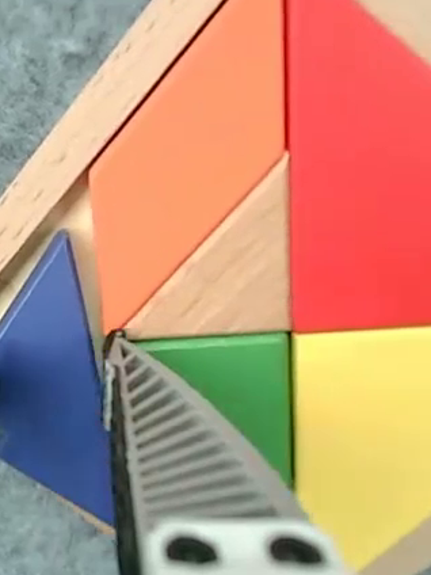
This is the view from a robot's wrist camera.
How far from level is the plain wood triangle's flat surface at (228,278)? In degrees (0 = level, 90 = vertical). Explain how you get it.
Normal (right, down, forward): [0.16, 0.32, -0.93]
Up: [0.16, 0.31, -0.94]
Result: 1°

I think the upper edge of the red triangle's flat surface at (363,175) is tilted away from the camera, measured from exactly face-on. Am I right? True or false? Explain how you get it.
Normal (right, down, forward): [0.17, 0.31, -0.94]
Result: false

